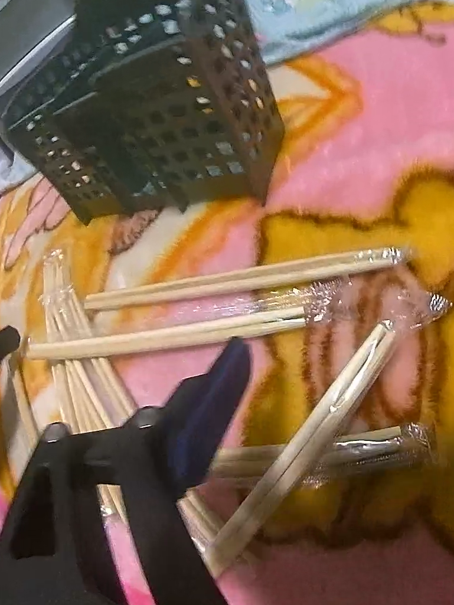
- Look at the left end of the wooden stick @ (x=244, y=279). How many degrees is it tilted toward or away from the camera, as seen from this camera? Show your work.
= Ends: left (x=84, y=304); right (x=407, y=253)
Axis, right to left (right, down, forward): [-0.87, 0.12, 0.47]
Result: 31° away
